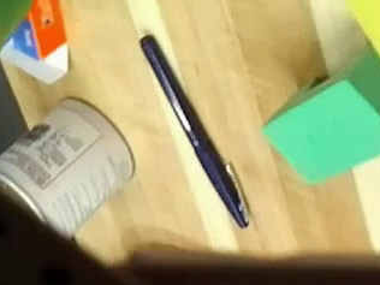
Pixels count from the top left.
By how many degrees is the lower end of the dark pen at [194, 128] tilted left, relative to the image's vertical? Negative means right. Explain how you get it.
Ends: lower [247, 226]; upper [144, 36]
Result: -28

